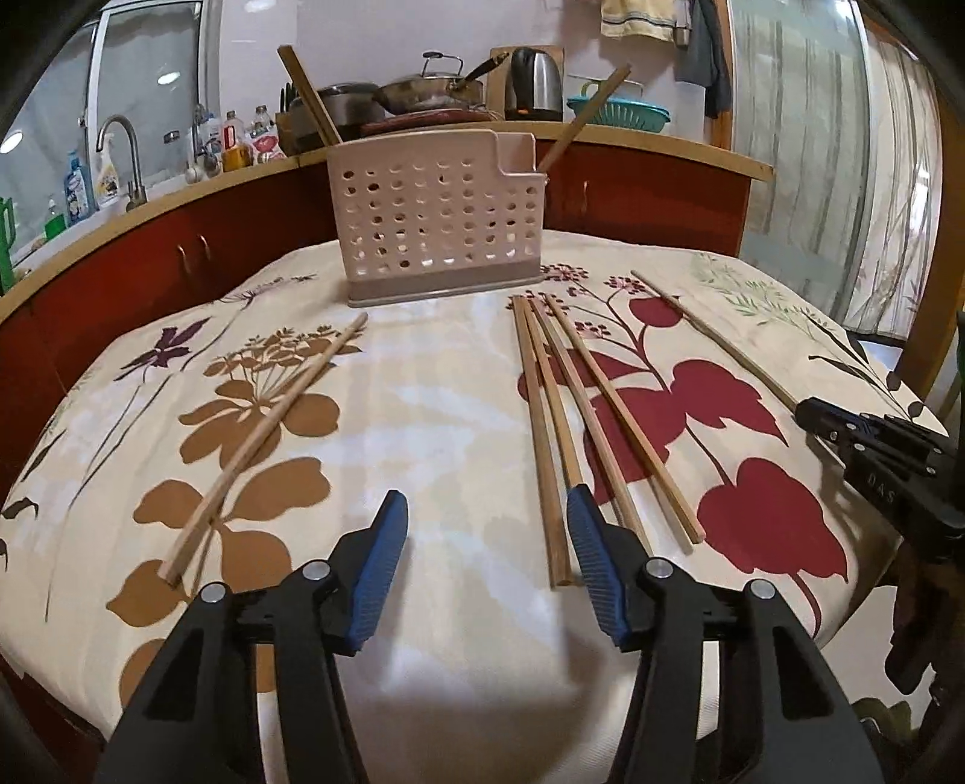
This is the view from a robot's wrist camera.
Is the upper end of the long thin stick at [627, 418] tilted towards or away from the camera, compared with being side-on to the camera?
Away from the camera.
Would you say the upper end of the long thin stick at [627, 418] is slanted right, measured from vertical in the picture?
No.
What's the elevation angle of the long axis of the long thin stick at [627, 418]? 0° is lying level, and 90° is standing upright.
1 degree.
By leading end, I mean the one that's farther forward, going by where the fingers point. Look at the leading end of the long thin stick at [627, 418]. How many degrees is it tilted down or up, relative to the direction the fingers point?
Up by 24 degrees.
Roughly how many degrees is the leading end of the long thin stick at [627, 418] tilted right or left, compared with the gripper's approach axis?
Left by 9 degrees.
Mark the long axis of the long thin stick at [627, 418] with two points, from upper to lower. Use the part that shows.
[546, 298] and [698, 544]
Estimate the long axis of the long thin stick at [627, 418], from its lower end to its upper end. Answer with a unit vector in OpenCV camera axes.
x=-0.14, y=-0.60, z=0.79
